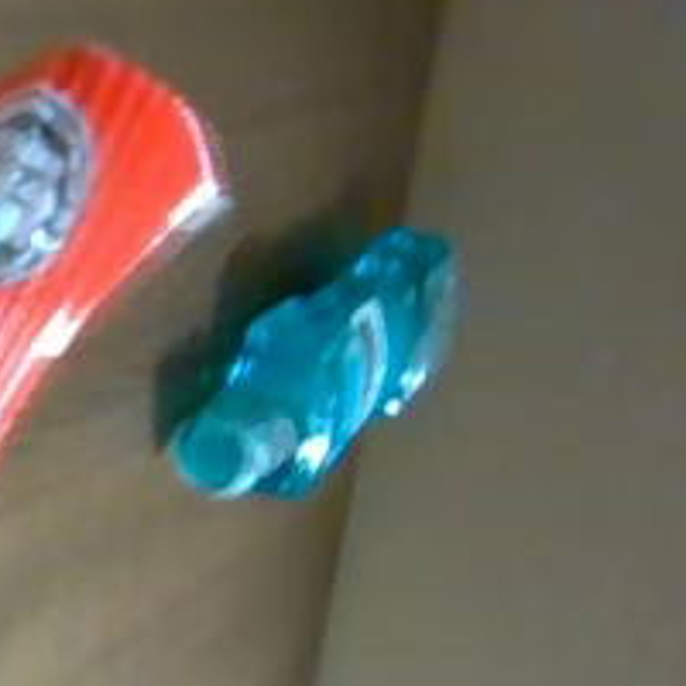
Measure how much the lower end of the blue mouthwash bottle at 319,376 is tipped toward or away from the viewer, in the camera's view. 50° toward
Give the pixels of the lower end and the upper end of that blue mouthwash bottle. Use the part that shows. 203,493 and 448,247
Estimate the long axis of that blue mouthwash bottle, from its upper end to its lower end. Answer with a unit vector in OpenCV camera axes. (-0.41, 0.49, -0.77)
